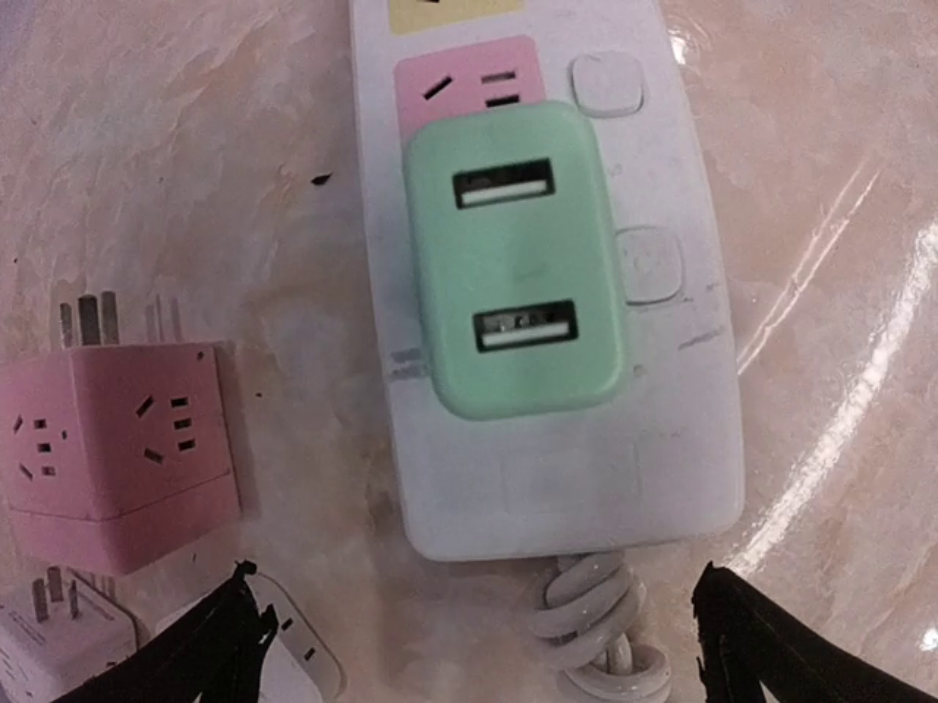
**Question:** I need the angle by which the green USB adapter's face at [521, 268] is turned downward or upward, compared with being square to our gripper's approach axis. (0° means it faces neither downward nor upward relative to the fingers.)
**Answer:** 22° up

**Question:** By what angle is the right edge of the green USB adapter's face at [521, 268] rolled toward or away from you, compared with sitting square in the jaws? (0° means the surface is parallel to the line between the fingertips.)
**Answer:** 8° toward

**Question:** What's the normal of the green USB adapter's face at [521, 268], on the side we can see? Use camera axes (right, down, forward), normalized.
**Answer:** [-0.14, 0.07, -0.99]

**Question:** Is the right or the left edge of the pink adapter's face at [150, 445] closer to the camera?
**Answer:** Left

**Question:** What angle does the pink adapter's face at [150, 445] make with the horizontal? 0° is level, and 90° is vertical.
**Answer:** 90°

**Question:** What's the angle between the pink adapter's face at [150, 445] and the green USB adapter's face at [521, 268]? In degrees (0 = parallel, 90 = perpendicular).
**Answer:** 87°

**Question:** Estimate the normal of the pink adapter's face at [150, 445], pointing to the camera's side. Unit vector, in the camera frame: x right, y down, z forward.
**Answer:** [0.97, -0.12, -0.20]

